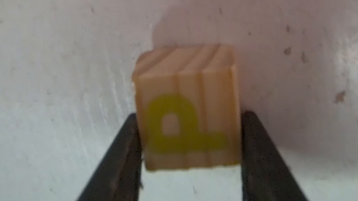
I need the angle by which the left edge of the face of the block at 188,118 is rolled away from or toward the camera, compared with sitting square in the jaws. Away by 2 deg
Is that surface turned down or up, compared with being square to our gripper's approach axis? Up
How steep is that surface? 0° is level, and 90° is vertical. 12 deg
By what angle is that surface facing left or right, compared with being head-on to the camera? Left by 4 deg
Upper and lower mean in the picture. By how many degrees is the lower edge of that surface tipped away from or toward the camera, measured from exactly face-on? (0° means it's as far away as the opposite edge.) Away by 32 deg
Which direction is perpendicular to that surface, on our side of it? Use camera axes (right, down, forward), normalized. x=-0.08, y=0.48, z=-0.87
